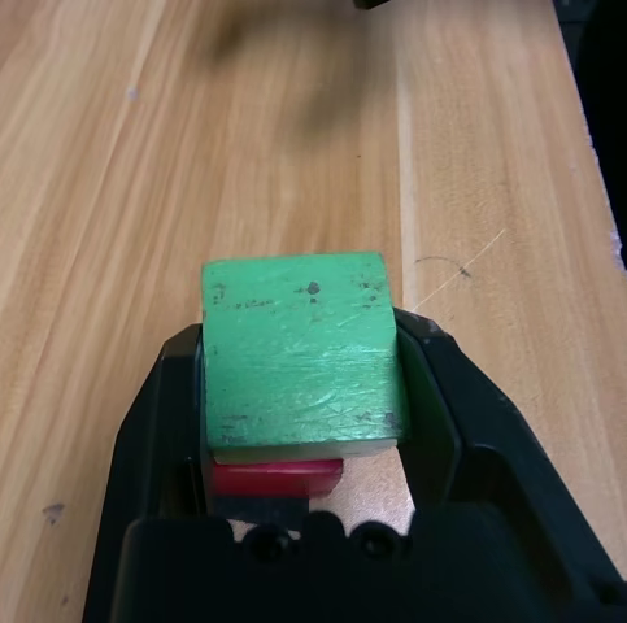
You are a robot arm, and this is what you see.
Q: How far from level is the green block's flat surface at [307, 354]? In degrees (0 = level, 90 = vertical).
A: 8 degrees
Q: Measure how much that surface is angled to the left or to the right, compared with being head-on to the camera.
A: 3 degrees to the right
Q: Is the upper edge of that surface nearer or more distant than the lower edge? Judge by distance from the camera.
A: more distant
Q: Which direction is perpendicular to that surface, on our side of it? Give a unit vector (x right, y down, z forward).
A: [0.06, -0.38, -0.92]
